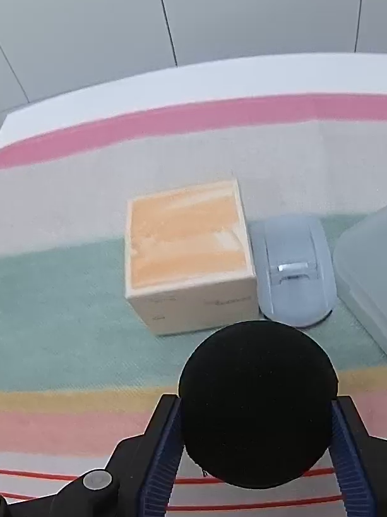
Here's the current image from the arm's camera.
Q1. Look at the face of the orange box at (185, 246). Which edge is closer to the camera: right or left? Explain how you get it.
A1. Normal (right, down, forward): x=-0.18, y=-0.50, z=-0.85
Result: Right

